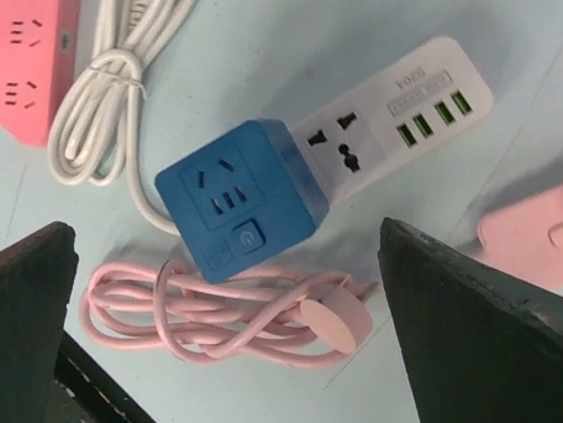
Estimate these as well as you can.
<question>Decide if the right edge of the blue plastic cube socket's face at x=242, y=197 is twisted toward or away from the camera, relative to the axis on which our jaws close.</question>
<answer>toward</answer>
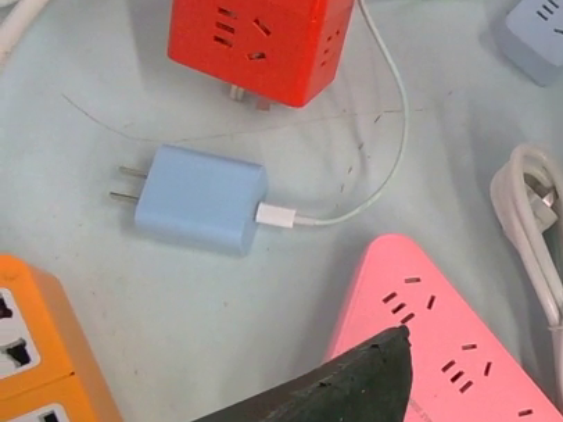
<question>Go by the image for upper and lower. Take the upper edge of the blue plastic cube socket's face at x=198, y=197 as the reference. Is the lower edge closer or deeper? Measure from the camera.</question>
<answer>closer</answer>
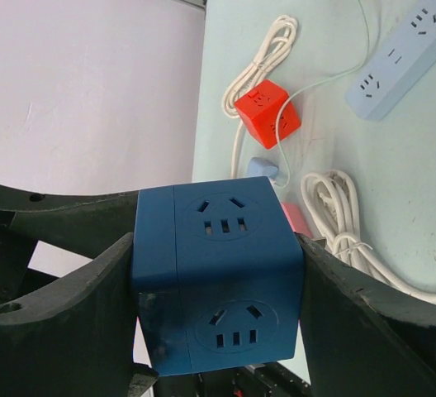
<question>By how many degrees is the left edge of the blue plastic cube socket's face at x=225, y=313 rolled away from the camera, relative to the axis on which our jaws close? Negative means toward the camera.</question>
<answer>-7</answer>
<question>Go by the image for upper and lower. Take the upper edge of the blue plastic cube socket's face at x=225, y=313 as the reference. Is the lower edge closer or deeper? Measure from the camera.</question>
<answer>deeper</answer>
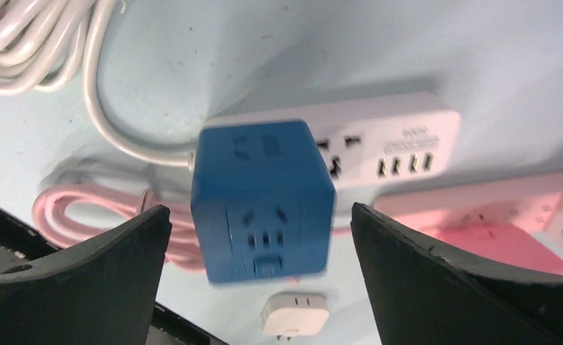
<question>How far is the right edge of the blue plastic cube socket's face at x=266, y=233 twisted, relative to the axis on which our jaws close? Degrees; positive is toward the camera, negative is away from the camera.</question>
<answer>-6</answer>
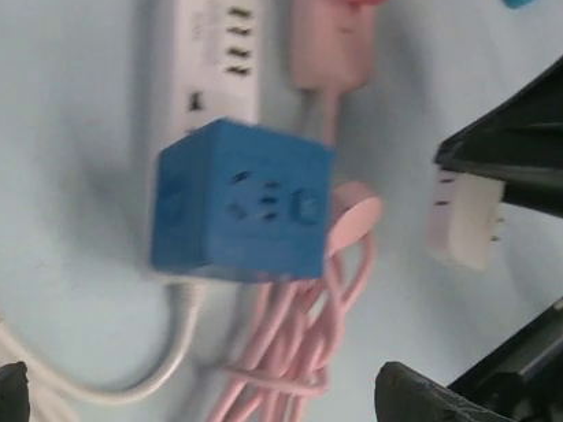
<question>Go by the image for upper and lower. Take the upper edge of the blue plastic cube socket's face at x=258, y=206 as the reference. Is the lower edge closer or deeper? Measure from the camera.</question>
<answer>closer</answer>
